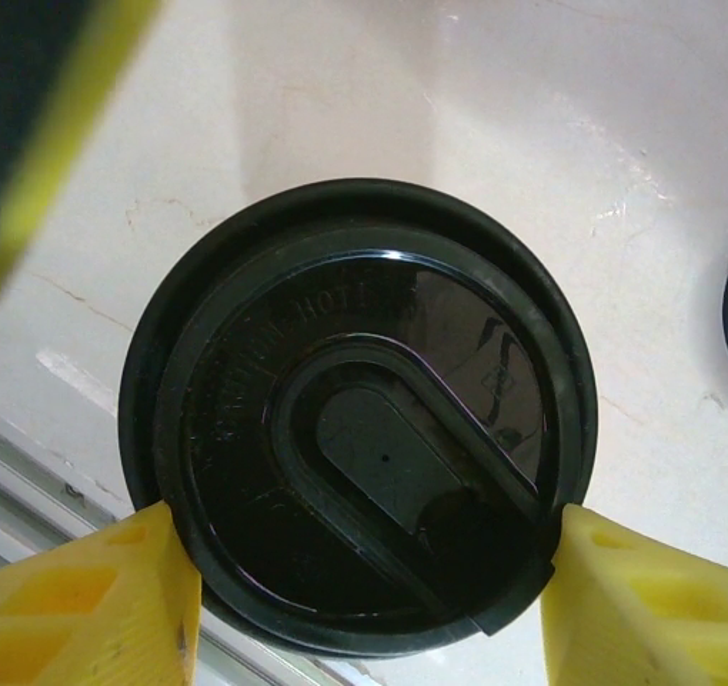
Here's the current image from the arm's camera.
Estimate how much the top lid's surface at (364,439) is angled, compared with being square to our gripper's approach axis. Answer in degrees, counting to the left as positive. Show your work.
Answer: Normal (right, down, forward): (0.01, 0.01, -1.00)
Fingers: (0.01, -0.45, 0.89)
Result: -1
